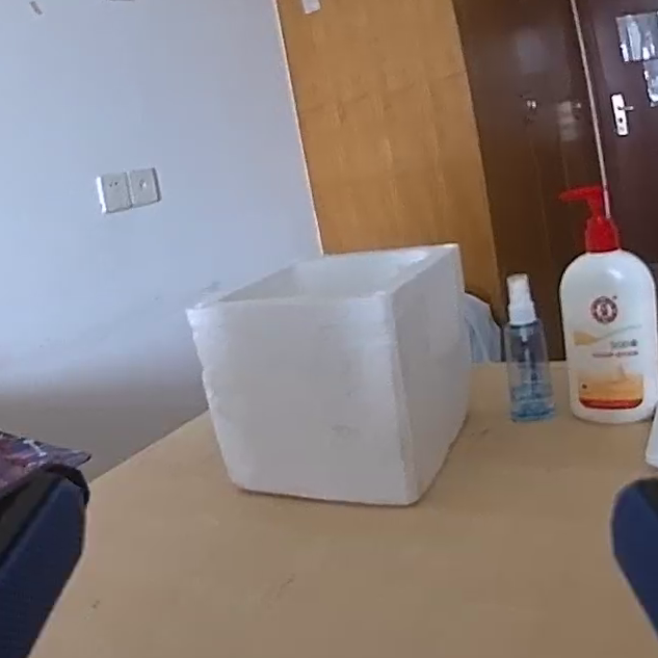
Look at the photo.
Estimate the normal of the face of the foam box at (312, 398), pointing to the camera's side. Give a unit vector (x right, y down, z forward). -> [-0.44, 0.32, -0.84]
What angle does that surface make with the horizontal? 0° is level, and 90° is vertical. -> 90 degrees
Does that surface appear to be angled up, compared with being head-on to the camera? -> nope
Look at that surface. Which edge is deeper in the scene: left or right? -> the left edge
